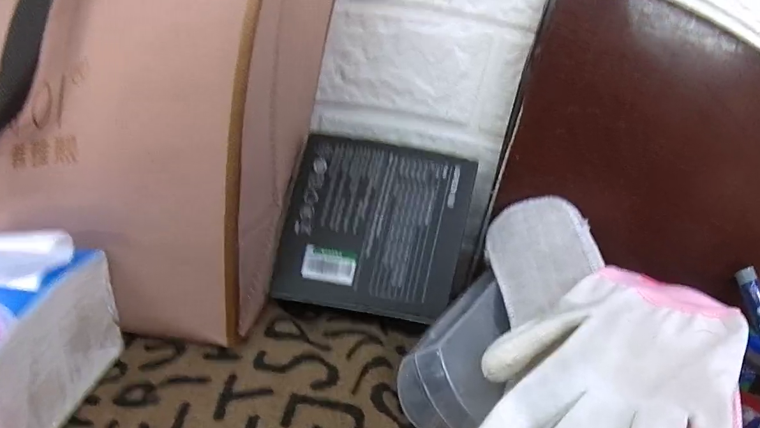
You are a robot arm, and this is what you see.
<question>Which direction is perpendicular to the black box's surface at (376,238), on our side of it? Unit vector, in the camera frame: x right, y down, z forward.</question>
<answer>x=-0.01, y=-0.28, z=-0.96</answer>
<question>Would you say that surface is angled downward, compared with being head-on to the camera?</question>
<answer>No.</answer>
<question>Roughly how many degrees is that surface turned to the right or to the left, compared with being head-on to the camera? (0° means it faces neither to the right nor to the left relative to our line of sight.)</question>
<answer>To the left by 1°.</answer>
